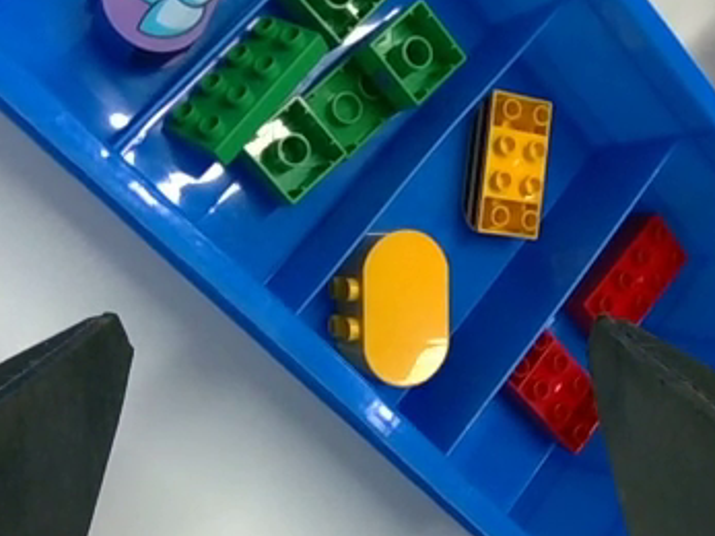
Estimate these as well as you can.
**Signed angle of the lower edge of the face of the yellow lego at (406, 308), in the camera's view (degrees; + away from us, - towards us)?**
3

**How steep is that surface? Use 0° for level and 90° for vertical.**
2°

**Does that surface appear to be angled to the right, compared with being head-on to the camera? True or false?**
True

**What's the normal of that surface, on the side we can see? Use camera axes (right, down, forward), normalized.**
[0.39, 0.00, -0.92]

